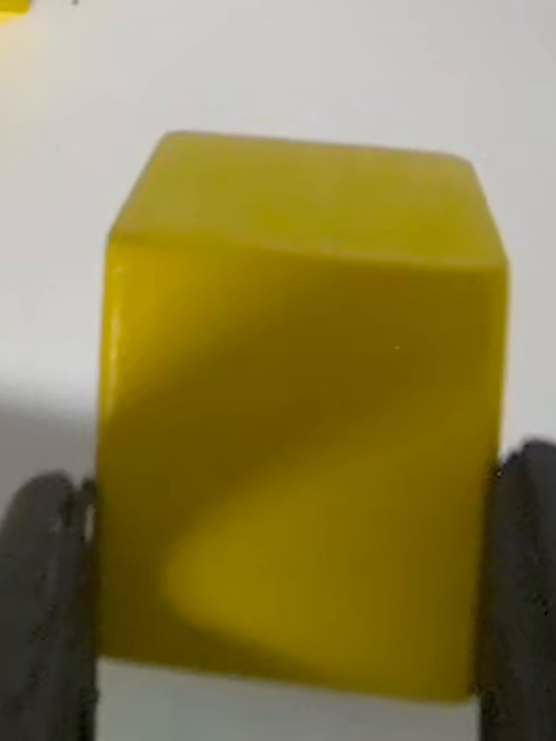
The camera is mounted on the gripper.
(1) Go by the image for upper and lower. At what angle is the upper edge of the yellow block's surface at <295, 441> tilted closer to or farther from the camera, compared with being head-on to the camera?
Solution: 23° closer.
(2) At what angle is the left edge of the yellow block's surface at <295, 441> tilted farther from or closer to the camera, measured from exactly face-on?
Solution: 4° farther.
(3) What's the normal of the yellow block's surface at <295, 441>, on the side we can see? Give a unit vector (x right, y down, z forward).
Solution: [-0.08, 0.34, -0.94]
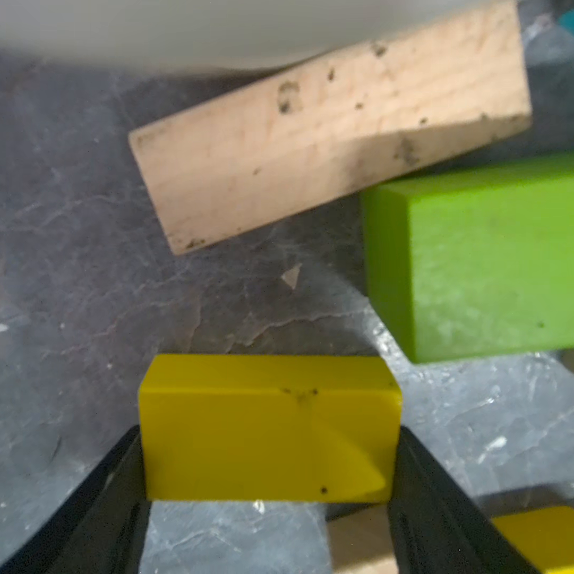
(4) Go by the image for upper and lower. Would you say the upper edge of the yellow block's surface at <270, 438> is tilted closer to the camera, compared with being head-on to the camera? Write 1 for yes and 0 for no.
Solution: 1
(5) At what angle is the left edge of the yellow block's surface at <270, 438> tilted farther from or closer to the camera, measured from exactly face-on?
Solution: 0°.
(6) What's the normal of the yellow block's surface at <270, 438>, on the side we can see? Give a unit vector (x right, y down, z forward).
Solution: [0.05, 0.30, -0.95]
